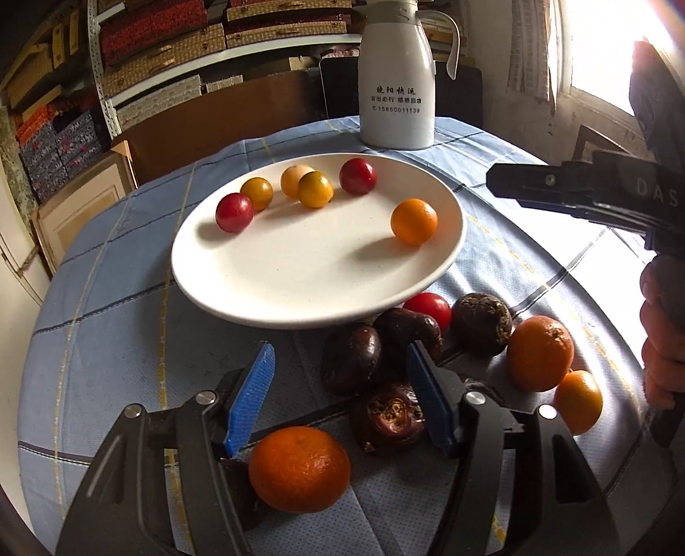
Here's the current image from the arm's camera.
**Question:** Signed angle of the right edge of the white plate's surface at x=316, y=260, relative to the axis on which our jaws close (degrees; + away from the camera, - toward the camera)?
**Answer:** -5

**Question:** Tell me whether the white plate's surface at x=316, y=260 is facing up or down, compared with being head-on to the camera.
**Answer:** Up.

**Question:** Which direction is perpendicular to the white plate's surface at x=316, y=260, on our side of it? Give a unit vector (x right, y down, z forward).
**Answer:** x=-0.06, y=-0.70, z=-0.71

